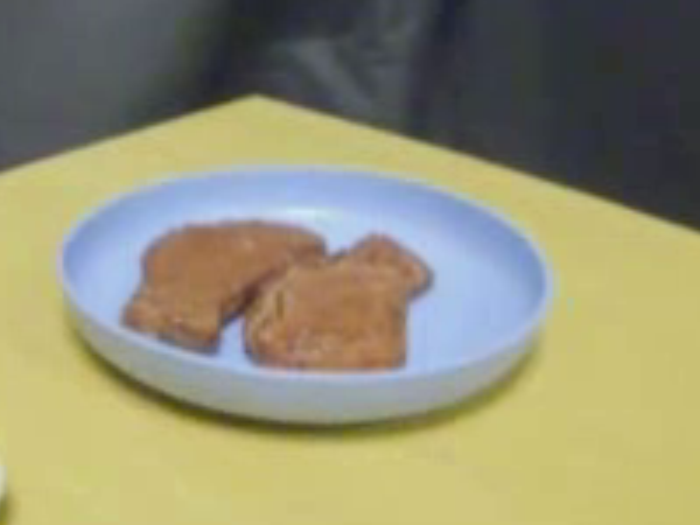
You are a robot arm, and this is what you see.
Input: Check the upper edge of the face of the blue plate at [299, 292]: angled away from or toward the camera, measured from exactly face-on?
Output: Away from the camera.
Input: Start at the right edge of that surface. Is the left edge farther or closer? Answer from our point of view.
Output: Closer.
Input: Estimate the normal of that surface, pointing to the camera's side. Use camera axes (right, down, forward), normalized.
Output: (0.14, -0.89, -0.44)
